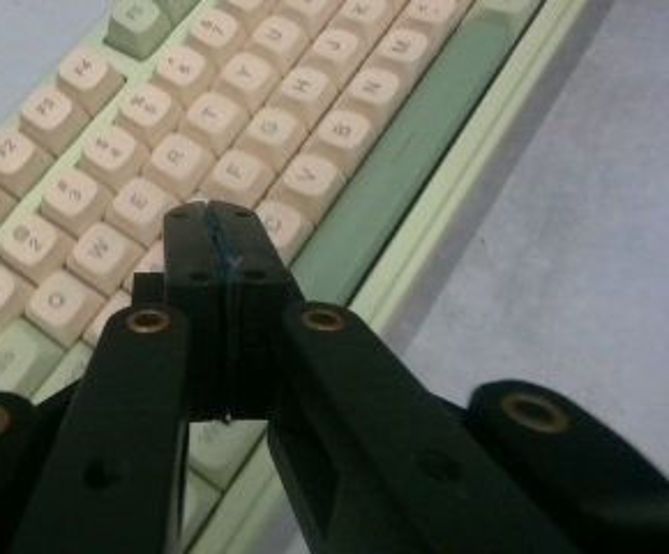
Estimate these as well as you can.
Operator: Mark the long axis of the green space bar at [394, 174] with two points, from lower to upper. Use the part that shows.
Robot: [312, 300] and [496, 20]
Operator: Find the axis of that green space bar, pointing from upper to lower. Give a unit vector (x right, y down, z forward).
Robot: [-0.49, 0.78, -0.38]
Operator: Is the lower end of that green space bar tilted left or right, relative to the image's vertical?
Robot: left
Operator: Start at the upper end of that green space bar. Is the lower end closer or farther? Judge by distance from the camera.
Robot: closer
